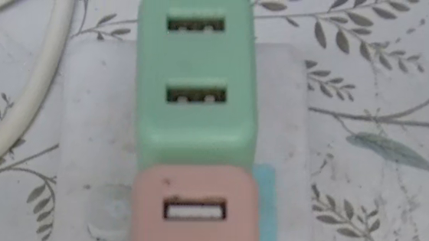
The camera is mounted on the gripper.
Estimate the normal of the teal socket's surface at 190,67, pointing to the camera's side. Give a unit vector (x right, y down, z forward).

[0.05, -0.70, -0.71]

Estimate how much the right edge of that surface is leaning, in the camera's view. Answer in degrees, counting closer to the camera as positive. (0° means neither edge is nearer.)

-1

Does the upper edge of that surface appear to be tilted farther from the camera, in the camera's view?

Yes.

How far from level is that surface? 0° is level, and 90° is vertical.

1 degree.

